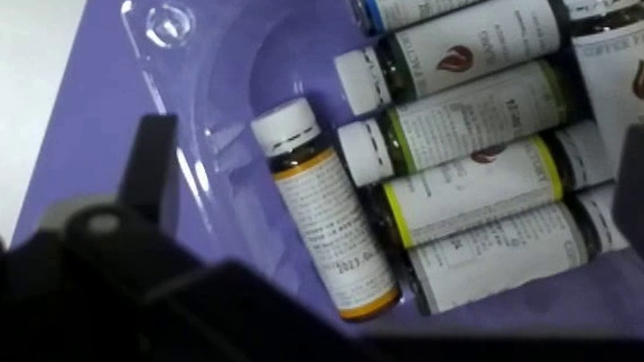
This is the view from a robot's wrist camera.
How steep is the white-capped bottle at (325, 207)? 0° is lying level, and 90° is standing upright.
6°
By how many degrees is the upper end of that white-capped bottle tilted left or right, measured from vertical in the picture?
28° left
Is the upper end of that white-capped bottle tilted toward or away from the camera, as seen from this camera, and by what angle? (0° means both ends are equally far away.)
6° toward
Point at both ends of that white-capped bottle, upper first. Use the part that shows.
(273, 108) and (380, 312)
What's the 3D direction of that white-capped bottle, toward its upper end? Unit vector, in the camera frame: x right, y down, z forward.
x=-0.46, y=-0.88, z=-0.08
